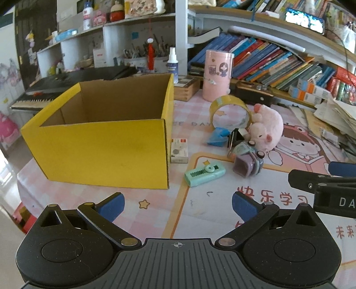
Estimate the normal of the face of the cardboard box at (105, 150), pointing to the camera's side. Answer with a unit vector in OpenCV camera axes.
(-0.01, 0.62, -0.79)

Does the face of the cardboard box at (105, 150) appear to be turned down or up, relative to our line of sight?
Down.

